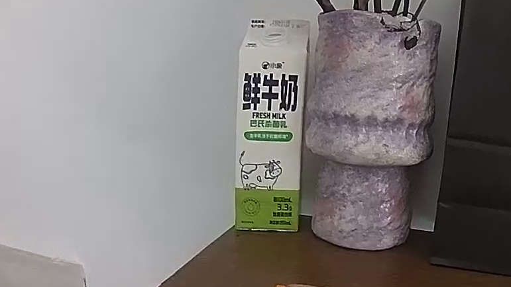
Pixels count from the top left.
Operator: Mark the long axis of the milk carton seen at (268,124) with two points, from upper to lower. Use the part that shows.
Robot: (274,19) and (266,231)
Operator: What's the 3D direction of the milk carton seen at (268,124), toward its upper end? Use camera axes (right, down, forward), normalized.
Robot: [0.01, -0.99, -0.16]
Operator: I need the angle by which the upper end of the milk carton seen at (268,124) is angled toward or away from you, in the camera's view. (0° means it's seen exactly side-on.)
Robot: 7 degrees toward.
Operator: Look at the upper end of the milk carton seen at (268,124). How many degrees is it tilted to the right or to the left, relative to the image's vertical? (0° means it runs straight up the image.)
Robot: 2 degrees right.
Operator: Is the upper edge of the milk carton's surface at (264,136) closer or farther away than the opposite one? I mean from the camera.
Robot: Closer.
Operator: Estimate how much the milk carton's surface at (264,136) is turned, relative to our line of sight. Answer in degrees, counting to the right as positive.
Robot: -8
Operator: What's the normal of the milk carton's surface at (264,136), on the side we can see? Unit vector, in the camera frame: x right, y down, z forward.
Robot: [-0.15, 0.16, -0.98]
